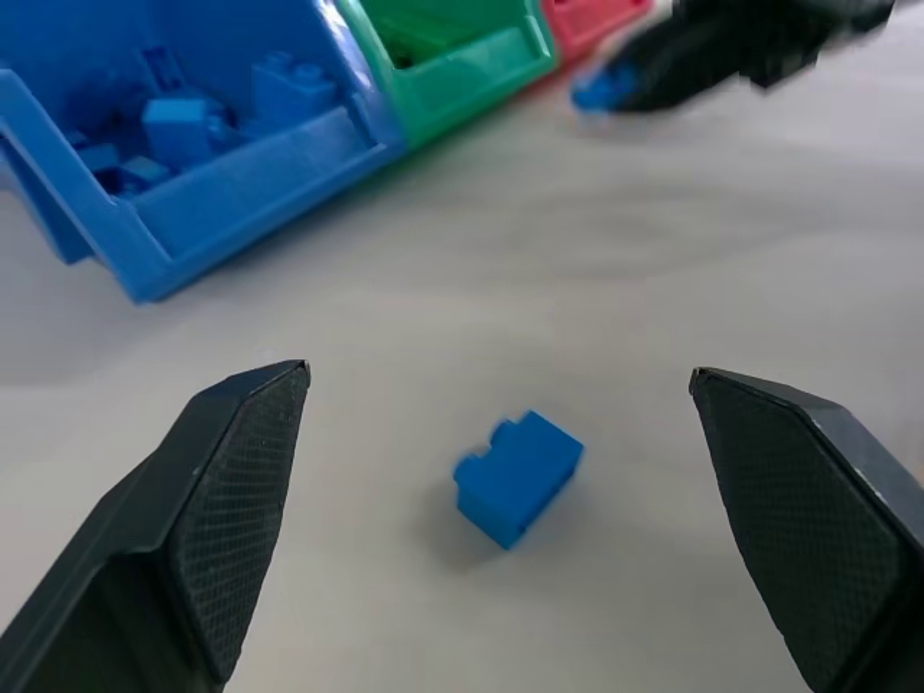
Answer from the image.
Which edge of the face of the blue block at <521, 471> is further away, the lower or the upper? Upper.
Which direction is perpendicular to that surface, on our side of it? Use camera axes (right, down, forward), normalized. [-0.04, -0.65, -0.76]
